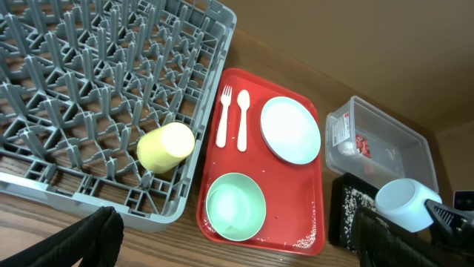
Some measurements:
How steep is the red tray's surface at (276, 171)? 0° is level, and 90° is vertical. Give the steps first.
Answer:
Normal (right, down, forward): [0.44, -0.38, -0.81]
Up: [0.43, -0.35, -0.83]
Result: 2 degrees
